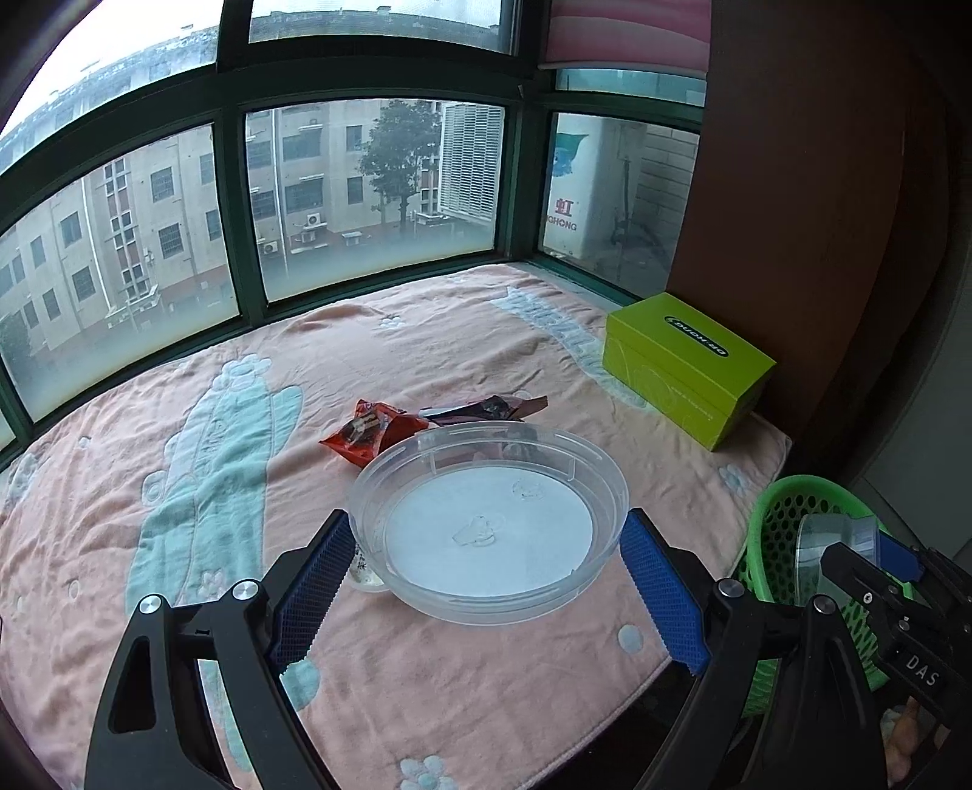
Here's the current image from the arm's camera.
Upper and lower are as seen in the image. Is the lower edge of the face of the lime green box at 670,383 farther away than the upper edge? yes
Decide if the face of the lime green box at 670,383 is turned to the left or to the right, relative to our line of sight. to the left
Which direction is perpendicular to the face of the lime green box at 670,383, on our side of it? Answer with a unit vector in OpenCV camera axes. [-0.85, 0.37, -0.37]
